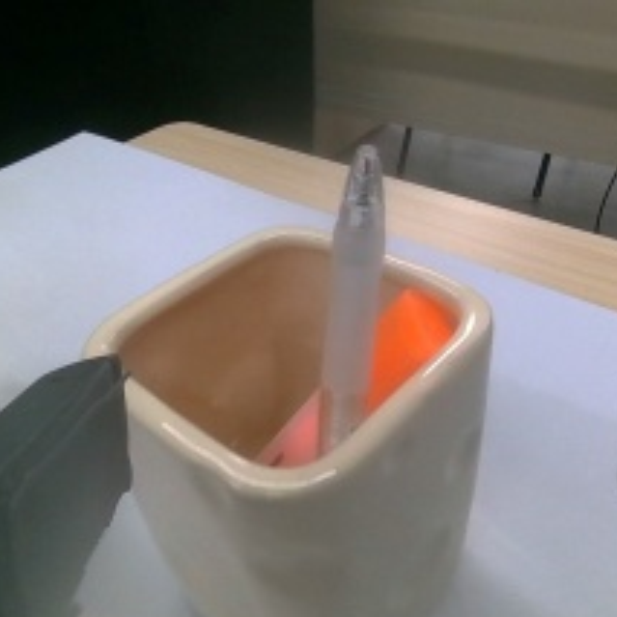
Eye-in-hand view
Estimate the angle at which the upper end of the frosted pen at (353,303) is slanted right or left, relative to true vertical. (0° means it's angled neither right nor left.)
8° right

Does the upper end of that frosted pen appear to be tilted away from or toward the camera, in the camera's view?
Toward

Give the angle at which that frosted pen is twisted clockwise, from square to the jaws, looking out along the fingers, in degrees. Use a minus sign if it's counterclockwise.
4

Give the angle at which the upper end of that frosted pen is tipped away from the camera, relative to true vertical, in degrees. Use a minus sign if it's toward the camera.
12

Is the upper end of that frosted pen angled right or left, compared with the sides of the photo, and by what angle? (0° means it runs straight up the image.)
6° right

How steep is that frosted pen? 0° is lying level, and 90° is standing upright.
76°

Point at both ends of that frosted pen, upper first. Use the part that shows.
(370,147) and (336,455)

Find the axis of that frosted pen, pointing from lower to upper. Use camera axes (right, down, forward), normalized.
(0.07, -0.90, -0.43)

